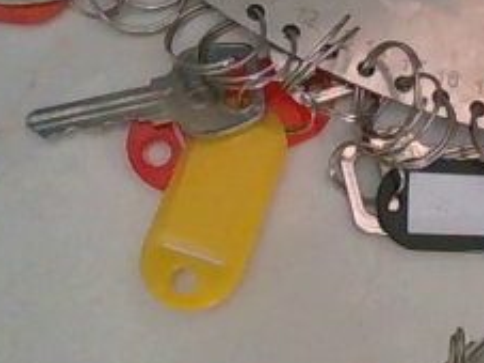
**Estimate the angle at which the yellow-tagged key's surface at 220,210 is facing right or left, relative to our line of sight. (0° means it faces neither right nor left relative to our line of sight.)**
0°

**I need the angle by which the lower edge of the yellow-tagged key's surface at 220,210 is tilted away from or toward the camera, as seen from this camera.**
4° toward

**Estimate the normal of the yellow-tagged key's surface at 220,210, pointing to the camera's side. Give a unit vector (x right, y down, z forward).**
[0.02, -0.10, -0.99]

